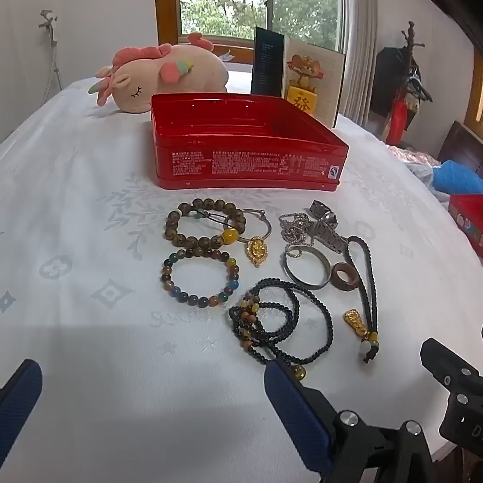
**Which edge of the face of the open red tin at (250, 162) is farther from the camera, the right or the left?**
The right edge.

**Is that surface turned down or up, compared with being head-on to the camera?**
Down.

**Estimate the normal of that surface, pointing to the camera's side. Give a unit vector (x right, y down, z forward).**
x=0.24, y=0.67, z=-0.70

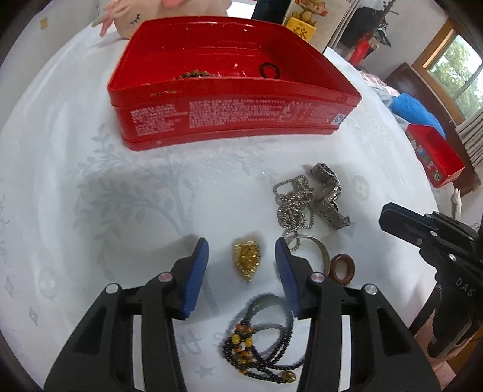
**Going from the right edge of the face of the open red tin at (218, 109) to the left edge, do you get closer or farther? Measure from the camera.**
Closer.

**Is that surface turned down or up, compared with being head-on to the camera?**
Down.

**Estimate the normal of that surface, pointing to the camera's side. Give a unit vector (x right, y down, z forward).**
x=0.28, y=0.90, z=-0.34

